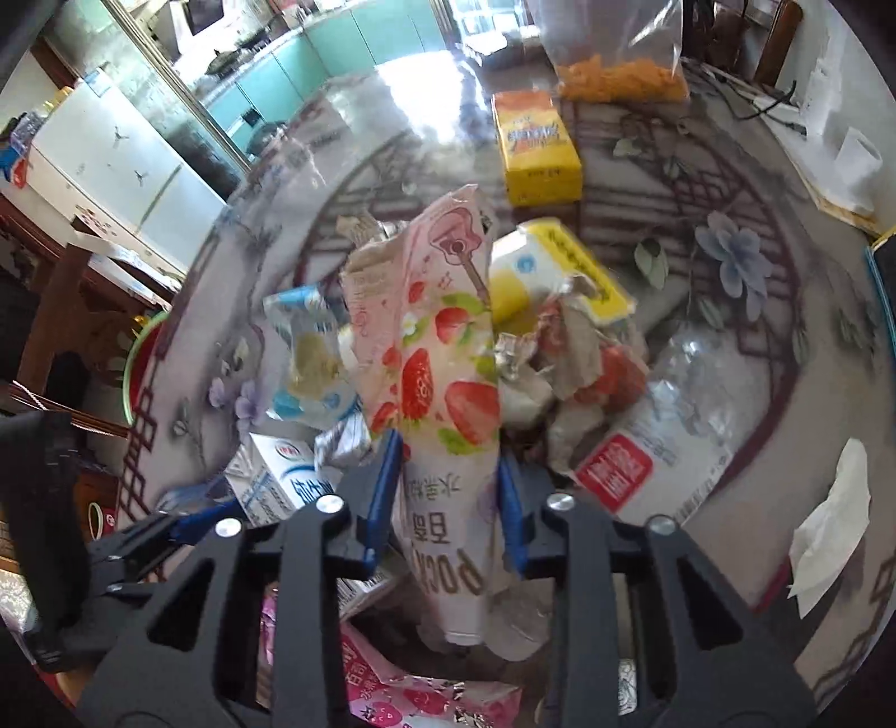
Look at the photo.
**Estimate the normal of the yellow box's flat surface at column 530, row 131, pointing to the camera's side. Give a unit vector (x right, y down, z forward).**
[-0.26, -0.35, -0.90]

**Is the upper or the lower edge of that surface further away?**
upper

